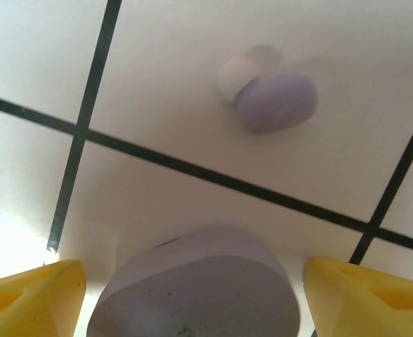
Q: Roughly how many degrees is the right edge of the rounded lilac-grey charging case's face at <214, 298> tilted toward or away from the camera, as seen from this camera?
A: away by 6°
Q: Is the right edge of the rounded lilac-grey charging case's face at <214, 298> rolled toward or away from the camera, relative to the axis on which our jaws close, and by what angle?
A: away by 1°
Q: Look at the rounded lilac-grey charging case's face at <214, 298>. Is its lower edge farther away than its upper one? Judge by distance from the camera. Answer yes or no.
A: yes
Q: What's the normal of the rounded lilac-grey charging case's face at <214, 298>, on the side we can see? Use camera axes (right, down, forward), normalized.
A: x=0.07, y=0.10, z=-0.99
